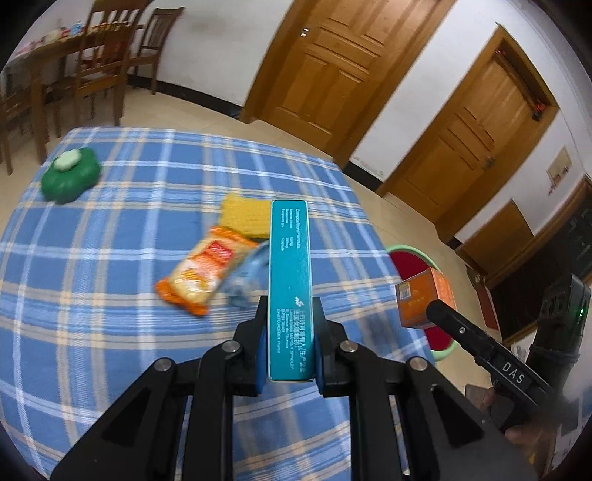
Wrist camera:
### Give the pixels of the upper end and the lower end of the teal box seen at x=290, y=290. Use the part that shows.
x=291, y=199 and x=290, y=381

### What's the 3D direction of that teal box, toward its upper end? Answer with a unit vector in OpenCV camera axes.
x=0.00, y=-0.90, z=0.43

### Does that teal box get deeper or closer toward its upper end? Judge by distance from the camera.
deeper

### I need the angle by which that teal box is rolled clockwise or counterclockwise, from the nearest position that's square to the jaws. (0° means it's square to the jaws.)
0°

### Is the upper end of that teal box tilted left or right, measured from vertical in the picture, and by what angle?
right by 1°

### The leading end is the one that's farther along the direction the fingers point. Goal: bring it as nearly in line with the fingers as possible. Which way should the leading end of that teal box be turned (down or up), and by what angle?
turn it down by 50°

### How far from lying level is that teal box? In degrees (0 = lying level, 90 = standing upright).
14°

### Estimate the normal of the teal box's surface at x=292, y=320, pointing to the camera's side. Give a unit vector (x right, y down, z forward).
x=-0.01, y=-0.43, z=-0.90

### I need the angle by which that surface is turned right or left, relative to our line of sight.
left by 1°

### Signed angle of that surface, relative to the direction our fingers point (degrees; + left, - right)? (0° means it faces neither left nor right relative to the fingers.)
3

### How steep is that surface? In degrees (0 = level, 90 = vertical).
29°

